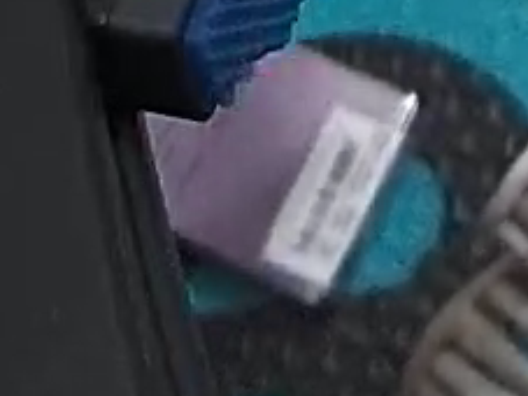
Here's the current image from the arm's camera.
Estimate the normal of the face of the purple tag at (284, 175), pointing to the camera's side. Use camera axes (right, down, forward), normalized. [-0.29, -0.19, -0.94]
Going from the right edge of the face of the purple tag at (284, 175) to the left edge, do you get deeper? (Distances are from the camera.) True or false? True
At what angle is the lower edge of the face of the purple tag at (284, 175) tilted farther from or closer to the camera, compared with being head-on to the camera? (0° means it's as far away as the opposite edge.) 13 degrees closer
